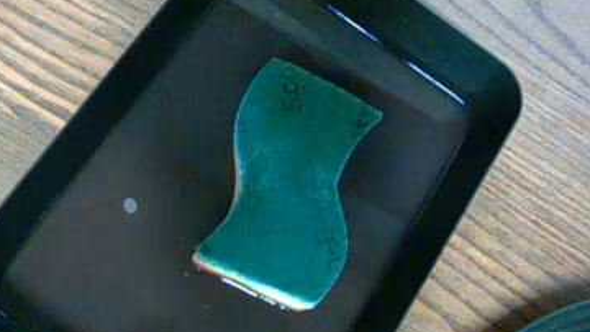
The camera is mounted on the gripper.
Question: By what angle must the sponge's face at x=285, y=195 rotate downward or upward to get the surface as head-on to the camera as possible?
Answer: turn it downward by 14 degrees

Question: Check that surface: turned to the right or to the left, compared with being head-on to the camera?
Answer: to the right

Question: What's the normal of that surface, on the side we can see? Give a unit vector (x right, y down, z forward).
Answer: x=0.24, y=-0.28, z=-0.93

